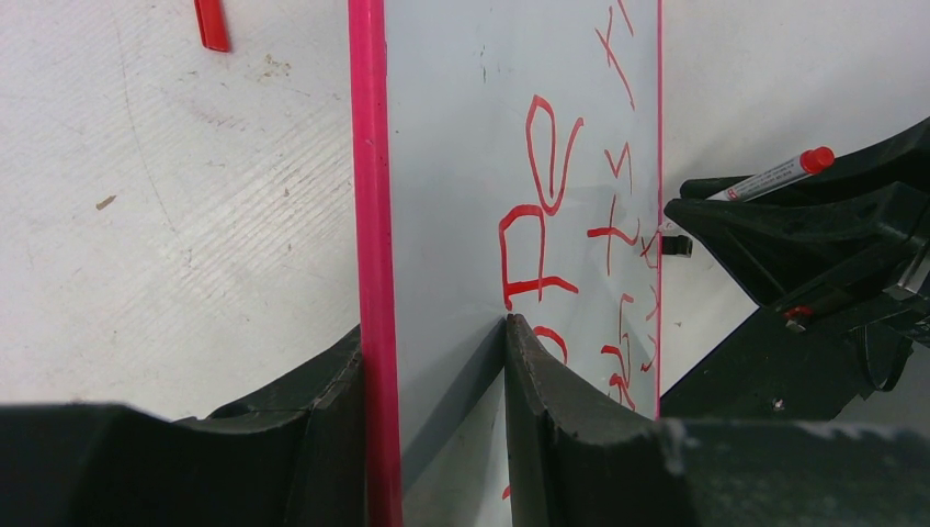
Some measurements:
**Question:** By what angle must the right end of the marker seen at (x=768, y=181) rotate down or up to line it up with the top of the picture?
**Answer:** turn it 21 deg down

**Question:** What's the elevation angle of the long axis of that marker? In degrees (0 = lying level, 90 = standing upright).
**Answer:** 76 deg

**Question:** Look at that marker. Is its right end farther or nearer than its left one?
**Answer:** nearer

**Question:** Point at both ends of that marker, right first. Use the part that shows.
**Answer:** (x=834, y=155) and (x=710, y=203)

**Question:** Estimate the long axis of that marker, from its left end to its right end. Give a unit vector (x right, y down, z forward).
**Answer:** x=0.16, y=-0.14, z=-0.98

